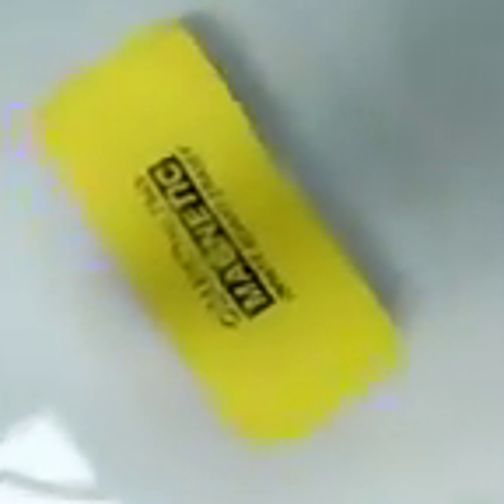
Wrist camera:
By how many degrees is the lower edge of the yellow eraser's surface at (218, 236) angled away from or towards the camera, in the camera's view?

towards the camera by 4°

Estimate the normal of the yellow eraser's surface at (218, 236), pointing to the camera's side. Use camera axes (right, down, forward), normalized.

(0.03, -0.05, -1.00)

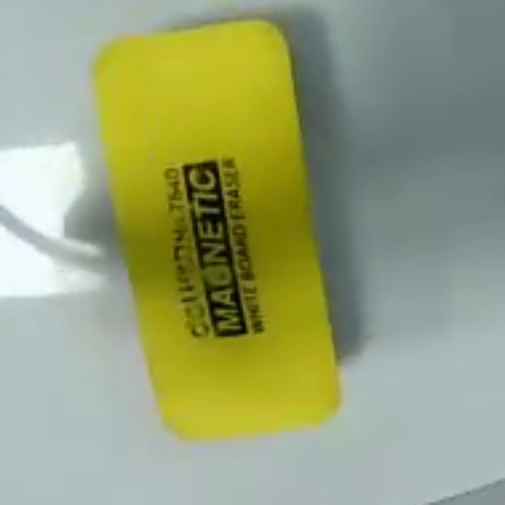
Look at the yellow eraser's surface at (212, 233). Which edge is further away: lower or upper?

the lower edge

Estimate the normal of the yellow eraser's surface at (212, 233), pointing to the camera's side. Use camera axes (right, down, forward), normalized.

(0.00, 0.27, -0.96)

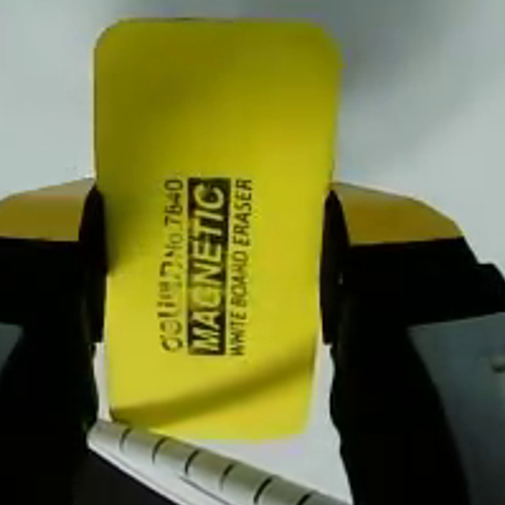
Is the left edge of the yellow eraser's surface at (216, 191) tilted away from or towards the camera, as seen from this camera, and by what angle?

towards the camera by 2°

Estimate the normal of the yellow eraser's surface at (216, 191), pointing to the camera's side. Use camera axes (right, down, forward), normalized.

(0.09, 0.33, -0.94)

